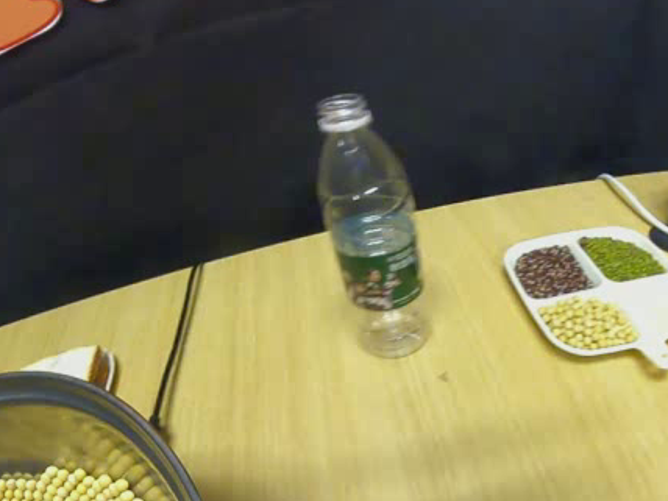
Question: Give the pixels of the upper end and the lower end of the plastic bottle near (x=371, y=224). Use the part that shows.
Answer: (x=342, y=94) and (x=392, y=356)

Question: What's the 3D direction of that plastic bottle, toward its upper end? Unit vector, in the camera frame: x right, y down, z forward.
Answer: (-0.18, -0.90, -0.40)

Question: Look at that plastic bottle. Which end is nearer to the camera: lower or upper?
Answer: The upper end

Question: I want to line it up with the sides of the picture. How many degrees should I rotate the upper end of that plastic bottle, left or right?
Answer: Turn it right by 11 deg

